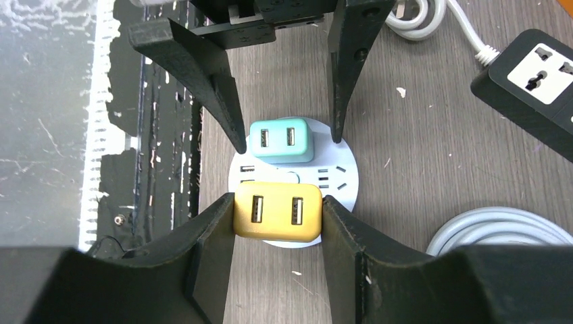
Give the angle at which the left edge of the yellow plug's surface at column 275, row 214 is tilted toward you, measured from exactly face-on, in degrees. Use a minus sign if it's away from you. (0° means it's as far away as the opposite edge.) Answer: -4
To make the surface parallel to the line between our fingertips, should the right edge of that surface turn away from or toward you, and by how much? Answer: Turn it away from me by 3 deg.
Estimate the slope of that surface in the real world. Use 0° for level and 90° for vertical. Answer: 10 deg.
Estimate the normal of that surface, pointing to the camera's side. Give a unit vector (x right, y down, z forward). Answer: [-0.03, -0.18, -0.98]
